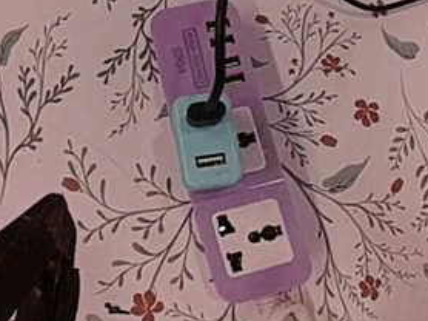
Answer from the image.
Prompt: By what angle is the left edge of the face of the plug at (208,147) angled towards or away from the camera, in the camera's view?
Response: 3° towards

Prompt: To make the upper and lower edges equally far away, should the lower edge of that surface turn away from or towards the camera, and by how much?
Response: Turn it 2° away from the camera

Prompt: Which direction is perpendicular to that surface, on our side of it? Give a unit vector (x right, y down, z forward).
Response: x=0.06, y=-0.01, z=-1.00

